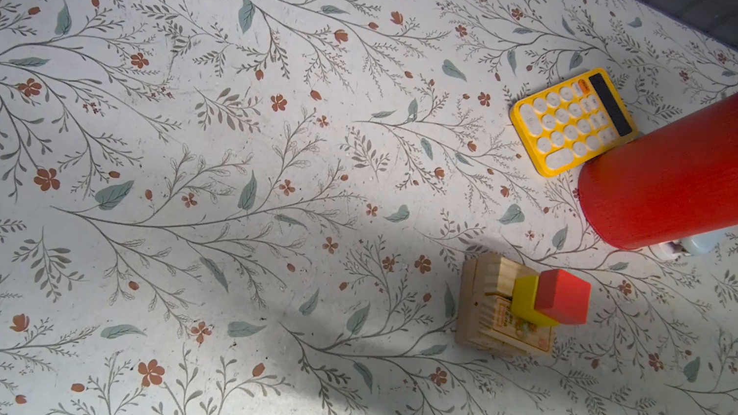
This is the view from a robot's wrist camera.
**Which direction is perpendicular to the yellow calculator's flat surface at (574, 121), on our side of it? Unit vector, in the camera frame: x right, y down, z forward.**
x=0.41, y=-0.33, z=-0.85

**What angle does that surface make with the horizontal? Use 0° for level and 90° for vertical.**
4°

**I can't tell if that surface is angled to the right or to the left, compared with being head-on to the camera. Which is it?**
To the right

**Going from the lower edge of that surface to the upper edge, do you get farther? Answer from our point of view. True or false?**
True

